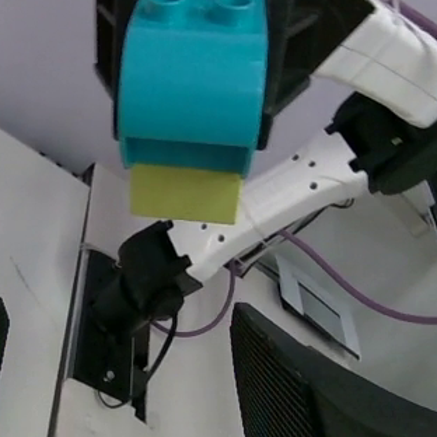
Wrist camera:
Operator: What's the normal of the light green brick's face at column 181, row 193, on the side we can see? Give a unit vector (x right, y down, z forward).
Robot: [0.01, 0.69, -0.72]
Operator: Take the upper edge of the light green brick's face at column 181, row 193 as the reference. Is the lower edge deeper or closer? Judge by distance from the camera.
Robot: deeper
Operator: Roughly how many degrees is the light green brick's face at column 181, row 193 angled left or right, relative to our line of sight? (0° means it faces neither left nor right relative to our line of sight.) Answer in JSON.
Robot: {"direction": "left", "degrees": 3}
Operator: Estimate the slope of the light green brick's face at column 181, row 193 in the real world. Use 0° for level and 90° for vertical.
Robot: 83 degrees
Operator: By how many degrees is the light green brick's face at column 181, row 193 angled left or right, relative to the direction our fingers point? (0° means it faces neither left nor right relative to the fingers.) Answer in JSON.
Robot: {"direction": "left", "degrees": 5}
